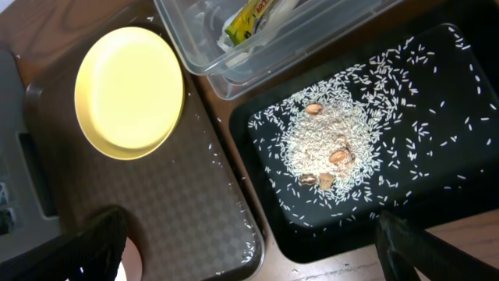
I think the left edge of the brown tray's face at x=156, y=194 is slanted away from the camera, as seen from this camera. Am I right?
Yes

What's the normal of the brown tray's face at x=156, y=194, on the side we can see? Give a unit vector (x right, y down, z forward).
[-0.27, 0.01, -0.96]

